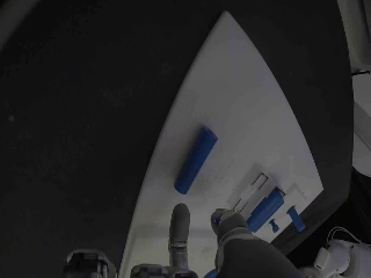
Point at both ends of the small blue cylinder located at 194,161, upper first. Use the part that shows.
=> 211,131 and 178,192
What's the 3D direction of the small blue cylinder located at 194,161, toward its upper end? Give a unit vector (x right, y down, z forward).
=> x=0.49, y=-0.83, z=-0.28
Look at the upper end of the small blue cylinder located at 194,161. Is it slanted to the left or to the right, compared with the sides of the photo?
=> Right
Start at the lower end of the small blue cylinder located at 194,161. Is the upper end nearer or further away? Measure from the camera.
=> Nearer
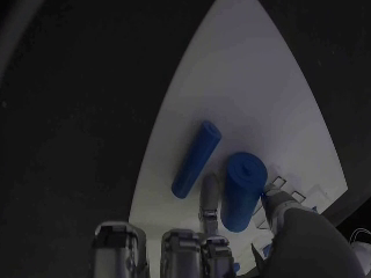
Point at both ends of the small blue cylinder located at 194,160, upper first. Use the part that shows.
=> 215,126 and 176,196
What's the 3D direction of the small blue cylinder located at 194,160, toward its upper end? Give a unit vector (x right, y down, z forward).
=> x=0.47, y=-0.76, z=-0.45
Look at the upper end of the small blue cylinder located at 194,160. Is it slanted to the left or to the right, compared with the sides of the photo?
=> Right
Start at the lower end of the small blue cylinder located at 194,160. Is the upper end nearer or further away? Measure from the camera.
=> Nearer
